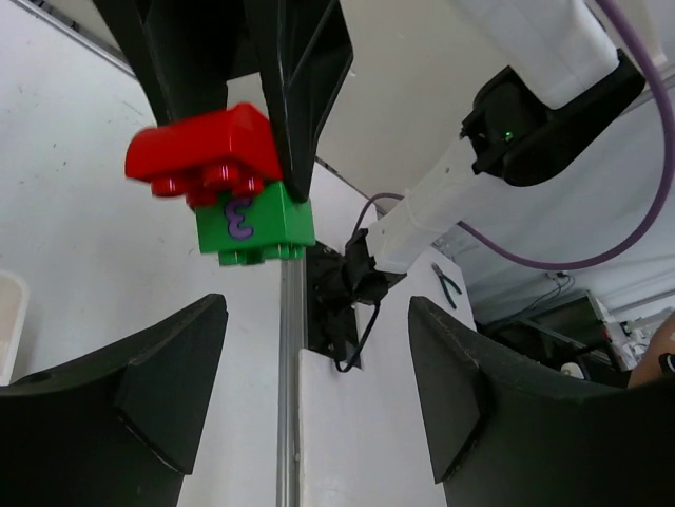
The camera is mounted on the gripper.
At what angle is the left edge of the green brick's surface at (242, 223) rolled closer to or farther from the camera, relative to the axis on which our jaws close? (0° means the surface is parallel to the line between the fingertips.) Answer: 13 degrees farther
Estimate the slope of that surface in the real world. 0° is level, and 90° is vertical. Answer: 69 degrees
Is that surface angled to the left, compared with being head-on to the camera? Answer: yes
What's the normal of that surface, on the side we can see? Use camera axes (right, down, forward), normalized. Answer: x=-0.21, y=0.05, z=-0.98
